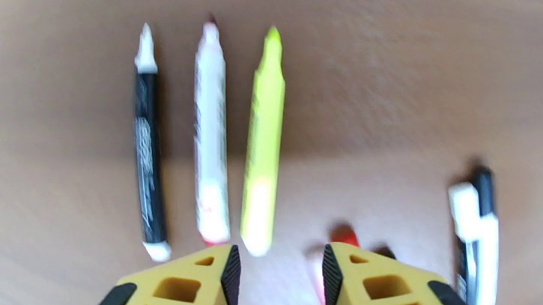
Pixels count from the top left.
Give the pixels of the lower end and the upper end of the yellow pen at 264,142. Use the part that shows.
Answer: 256,256 and 273,27
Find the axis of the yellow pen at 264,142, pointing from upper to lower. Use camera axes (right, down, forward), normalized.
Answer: x=-0.08, y=0.99, z=0.07
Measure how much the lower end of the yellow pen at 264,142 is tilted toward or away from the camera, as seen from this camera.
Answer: away from the camera by 2°
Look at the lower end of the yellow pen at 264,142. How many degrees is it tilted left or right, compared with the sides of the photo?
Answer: left by 4°
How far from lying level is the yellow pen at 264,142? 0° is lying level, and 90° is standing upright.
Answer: 1°
